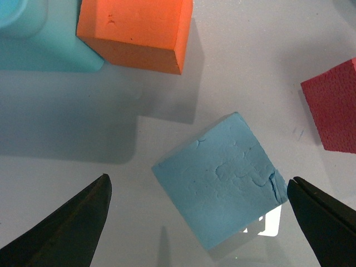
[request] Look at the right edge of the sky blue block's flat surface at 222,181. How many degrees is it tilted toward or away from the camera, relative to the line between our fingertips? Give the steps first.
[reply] Normal (right, down, forward): [-0.07, -0.03, -1.00]
Line between the fingertips: [1.00, 0.02, 0.02]
Result: Toward by 5°
